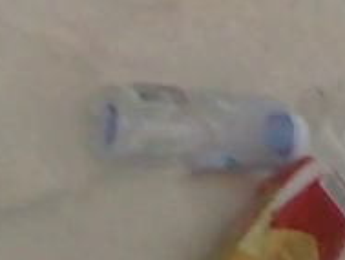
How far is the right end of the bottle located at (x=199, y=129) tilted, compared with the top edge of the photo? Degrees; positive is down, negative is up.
5
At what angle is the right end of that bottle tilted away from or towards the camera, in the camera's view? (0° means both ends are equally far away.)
Away by 38°
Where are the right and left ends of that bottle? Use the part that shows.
(x=307, y=139) and (x=93, y=119)
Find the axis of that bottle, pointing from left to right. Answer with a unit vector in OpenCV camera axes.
x=0.82, y=0.07, z=0.57
